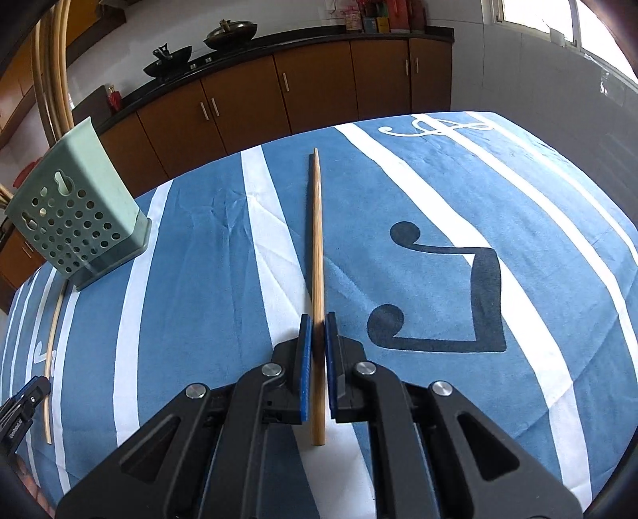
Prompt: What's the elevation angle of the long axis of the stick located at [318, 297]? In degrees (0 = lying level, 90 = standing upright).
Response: 1°

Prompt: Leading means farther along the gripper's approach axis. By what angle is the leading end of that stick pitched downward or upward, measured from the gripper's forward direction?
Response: 35° up

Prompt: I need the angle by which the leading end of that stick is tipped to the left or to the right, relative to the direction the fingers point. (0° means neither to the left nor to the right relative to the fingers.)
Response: 0°

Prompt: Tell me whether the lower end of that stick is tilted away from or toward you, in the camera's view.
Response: Toward

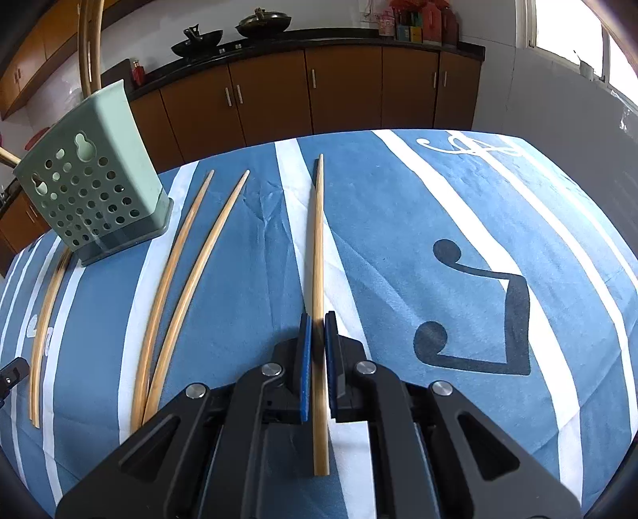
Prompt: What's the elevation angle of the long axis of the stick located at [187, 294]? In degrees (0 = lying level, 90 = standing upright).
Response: 1°

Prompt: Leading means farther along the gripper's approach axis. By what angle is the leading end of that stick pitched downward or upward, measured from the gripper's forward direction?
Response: 37° up

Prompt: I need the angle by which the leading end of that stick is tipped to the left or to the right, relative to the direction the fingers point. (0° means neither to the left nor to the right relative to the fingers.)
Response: 7° right

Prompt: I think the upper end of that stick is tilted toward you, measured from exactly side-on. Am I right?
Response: No

